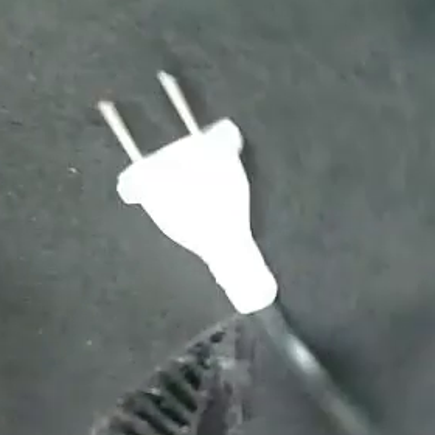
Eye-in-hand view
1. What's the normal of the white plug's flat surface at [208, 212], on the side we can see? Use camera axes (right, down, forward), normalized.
x=-0.19, y=0.41, z=-0.89
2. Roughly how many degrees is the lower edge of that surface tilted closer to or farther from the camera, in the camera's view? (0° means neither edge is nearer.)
Farther by 25°
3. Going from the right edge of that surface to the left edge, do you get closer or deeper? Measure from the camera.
Deeper
